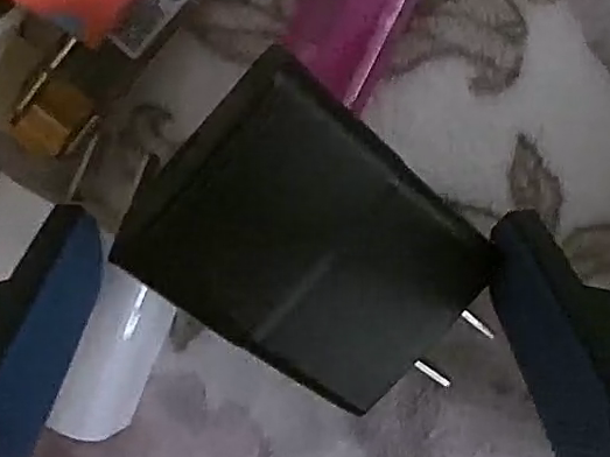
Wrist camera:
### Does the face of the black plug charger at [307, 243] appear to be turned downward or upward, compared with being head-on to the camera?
Downward.

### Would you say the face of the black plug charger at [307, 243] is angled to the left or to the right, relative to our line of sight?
To the right.

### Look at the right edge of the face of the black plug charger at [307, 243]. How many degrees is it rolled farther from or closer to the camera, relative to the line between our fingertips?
7° farther from the camera.

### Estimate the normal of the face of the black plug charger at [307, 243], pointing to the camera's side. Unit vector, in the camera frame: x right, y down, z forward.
x=0.15, y=0.36, z=-0.92

